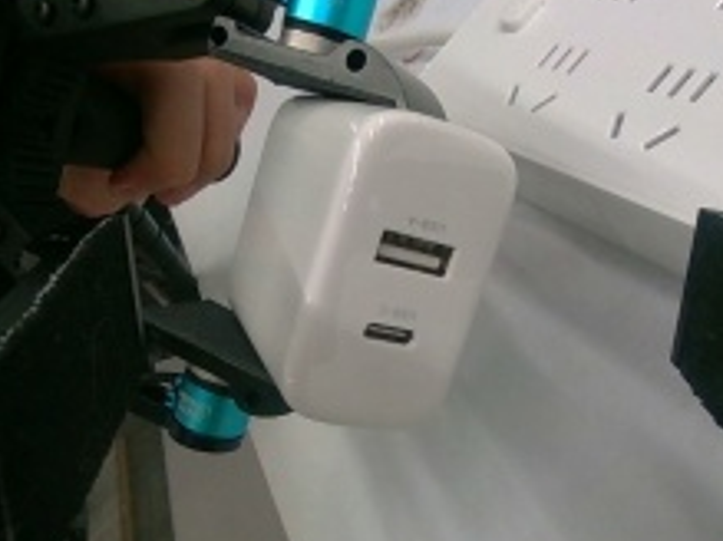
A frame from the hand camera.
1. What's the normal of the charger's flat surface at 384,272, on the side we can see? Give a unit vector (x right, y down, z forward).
[0.19, 0.27, -0.94]
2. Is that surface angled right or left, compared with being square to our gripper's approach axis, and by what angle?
right by 10°
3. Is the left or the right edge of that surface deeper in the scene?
the right edge
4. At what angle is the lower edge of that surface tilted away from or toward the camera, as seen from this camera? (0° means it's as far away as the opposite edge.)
away from the camera by 16°
